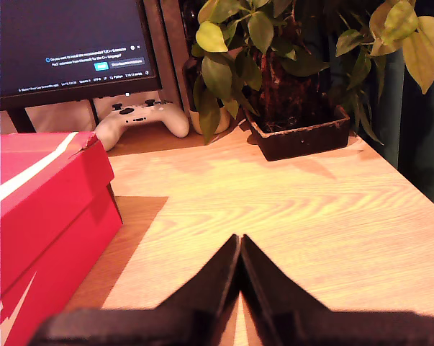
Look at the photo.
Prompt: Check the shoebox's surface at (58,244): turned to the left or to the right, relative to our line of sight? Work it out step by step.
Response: Normal (right, down, forward): x=0.97, y=0.08, z=-0.24
Result: to the right

